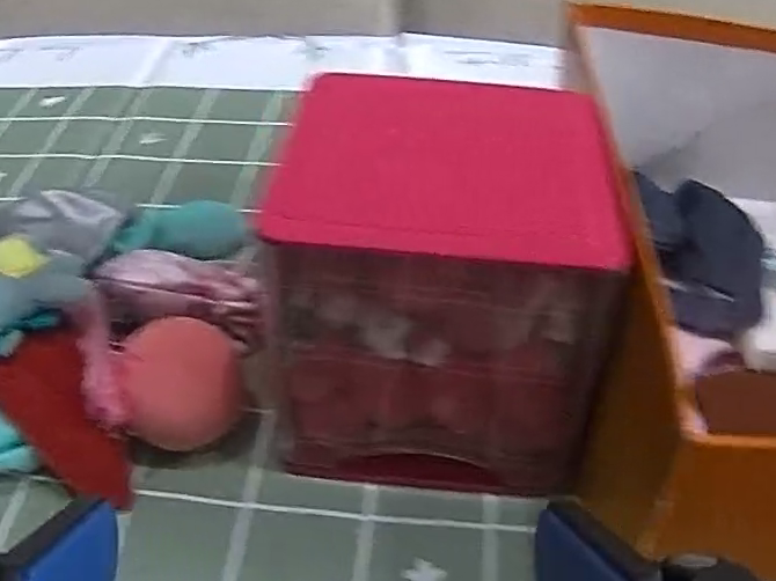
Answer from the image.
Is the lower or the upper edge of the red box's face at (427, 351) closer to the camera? Upper
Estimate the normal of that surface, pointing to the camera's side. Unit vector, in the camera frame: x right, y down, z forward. (-0.11, 0.58, -0.81)
